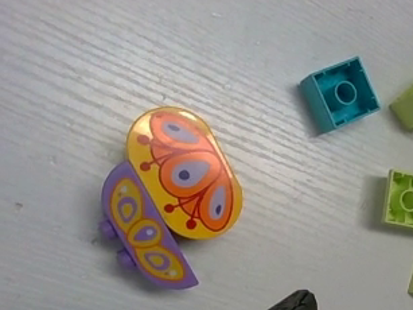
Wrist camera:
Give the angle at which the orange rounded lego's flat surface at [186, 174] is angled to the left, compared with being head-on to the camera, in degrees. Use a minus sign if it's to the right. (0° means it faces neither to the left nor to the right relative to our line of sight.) -7
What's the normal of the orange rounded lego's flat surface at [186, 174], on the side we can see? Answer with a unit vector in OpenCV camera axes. [0.15, -0.12, -0.98]
